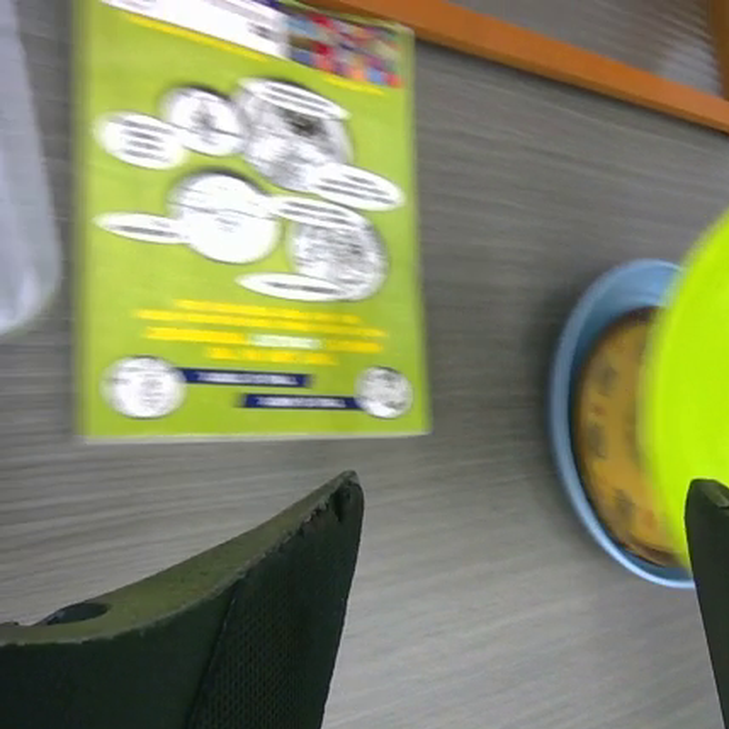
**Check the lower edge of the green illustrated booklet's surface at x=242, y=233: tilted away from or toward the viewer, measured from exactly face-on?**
Toward

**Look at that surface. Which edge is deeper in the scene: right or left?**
The right edge

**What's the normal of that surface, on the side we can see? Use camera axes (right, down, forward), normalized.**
x=0.37, y=-0.21, z=-0.91

